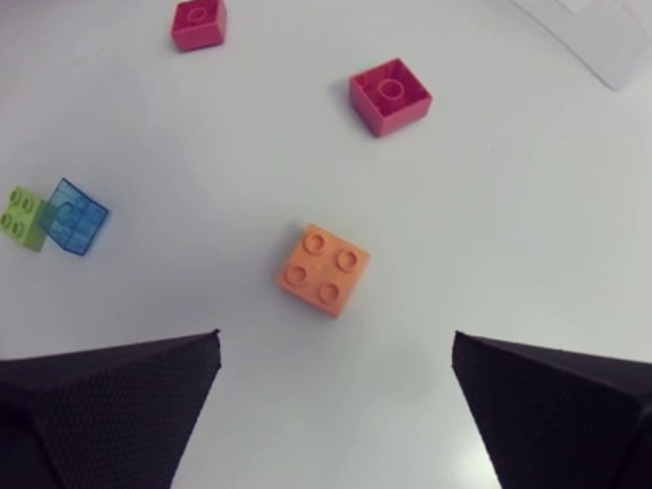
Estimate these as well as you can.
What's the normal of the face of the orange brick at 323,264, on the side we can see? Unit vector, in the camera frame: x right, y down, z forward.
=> (-0.08, -0.19, -0.98)
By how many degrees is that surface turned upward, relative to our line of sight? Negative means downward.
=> 8
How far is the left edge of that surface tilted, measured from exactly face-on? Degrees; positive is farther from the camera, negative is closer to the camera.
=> 5
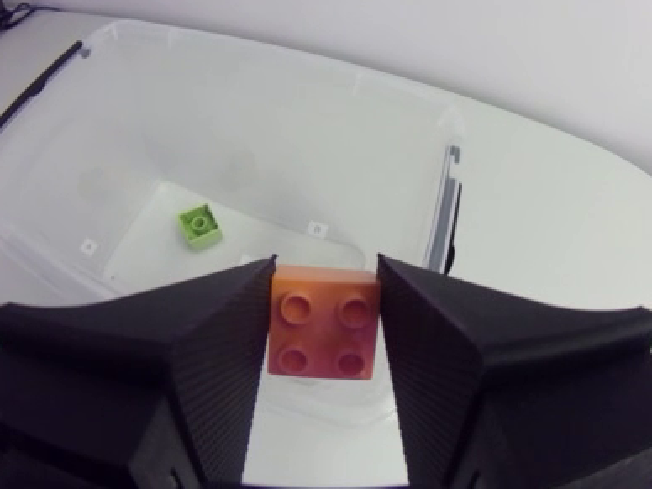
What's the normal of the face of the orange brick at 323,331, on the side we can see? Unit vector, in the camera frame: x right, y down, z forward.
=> (0.00, 0.18, -0.98)
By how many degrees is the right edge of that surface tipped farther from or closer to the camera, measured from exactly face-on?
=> 0 deg
